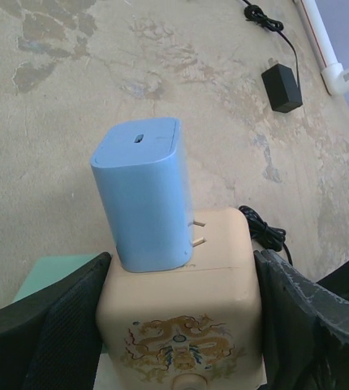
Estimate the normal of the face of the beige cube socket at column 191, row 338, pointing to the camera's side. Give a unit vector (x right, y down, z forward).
[-0.08, 0.40, -0.91]

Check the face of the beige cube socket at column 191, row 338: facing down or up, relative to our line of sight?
down

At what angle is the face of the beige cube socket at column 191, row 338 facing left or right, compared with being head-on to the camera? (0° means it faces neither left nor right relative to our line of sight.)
left by 3 degrees

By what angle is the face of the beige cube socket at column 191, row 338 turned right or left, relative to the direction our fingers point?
0 degrees

